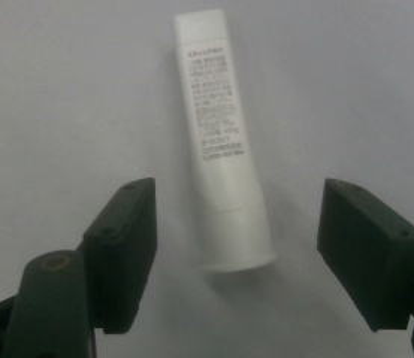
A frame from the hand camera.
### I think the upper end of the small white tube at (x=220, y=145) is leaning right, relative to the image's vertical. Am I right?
no

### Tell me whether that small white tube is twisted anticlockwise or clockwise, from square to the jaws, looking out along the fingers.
anticlockwise

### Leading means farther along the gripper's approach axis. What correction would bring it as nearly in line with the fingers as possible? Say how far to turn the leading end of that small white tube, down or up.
turn it down by 64 deg

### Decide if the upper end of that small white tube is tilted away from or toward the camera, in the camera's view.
away from the camera

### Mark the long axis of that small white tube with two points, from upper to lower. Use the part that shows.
(x=194, y=12) and (x=244, y=269)

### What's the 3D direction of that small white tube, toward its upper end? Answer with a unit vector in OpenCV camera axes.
[-0.18, -0.97, 0.13]

